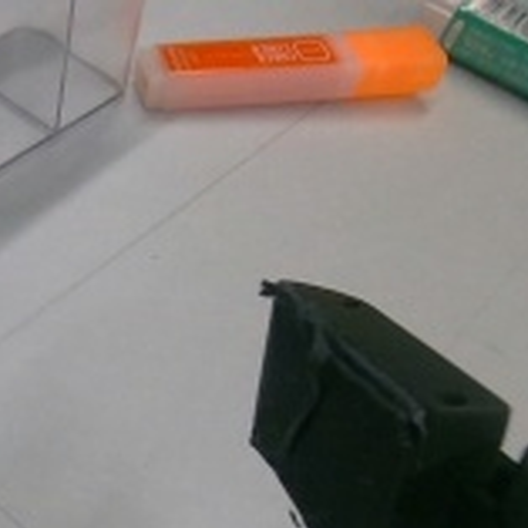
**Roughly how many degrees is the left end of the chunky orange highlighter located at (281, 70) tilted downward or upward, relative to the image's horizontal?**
down by 4°

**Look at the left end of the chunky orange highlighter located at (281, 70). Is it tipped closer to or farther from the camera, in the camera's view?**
closer

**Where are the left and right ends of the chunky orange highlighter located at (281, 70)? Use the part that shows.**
(136, 80) and (444, 60)

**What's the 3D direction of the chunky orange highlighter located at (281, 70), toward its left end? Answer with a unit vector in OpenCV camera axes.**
x=-0.90, y=0.07, z=-0.43

